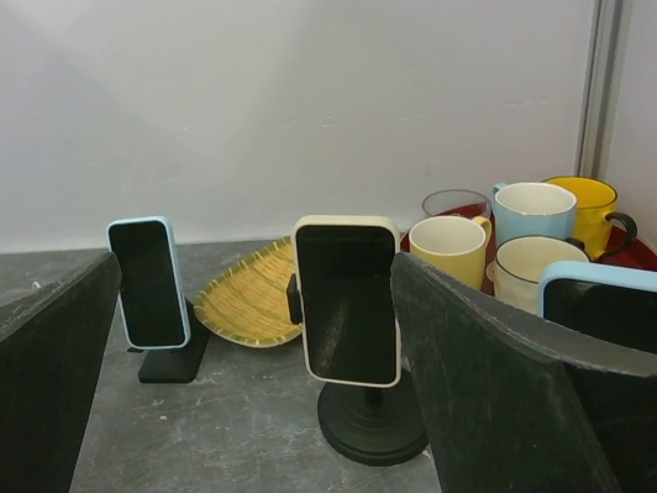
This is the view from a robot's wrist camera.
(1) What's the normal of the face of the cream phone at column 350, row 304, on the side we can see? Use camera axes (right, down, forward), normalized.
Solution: (-0.12, 0.51, -0.85)
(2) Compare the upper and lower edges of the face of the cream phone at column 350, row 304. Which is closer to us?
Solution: The upper edge.
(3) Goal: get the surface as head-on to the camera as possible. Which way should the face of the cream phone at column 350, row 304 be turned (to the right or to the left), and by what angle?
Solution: Turn it to the right by 6°.
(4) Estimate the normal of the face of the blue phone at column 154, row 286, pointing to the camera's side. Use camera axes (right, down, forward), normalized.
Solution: (-0.08, 0.31, -0.95)
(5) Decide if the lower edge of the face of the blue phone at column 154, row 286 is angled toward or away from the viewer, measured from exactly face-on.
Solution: Away from the viewer.
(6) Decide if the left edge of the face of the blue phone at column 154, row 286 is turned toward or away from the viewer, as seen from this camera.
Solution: Away from the viewer.
